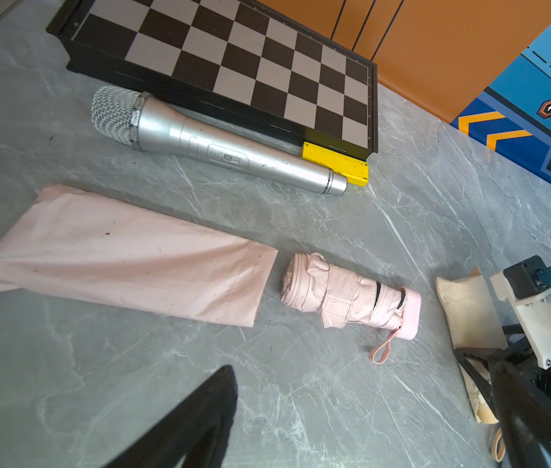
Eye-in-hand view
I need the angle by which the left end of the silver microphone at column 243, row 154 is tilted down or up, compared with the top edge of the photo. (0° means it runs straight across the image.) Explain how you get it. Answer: Ends: left column 91, row 106; right column 346, row 187
Result: 18° up.
